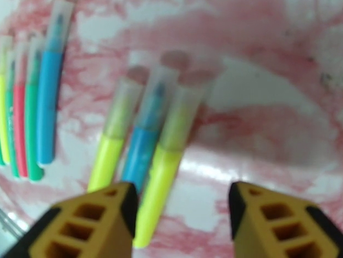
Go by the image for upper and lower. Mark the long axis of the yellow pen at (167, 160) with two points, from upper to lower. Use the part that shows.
(197, 68) and (137, 248)

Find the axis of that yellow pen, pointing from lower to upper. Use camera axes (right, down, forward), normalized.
(0.29, -0.92, -0.26)

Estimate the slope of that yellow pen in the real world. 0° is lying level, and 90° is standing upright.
8°

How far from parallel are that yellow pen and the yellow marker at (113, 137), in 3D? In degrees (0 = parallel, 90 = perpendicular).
3°

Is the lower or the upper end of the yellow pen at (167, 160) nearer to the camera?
upper

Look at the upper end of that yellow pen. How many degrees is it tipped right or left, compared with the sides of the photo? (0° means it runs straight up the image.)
right by 18°

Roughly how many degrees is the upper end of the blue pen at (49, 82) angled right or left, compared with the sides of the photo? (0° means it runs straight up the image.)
right by 7°

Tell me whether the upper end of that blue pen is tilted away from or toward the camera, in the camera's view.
toward

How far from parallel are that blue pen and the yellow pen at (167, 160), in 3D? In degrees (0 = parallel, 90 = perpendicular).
6°

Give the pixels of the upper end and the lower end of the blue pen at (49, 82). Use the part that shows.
(64, 0) and (45, 165)

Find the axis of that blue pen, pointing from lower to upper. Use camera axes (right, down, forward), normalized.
(0.23, -0.91, -0.35)

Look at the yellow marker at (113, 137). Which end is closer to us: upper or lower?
upper

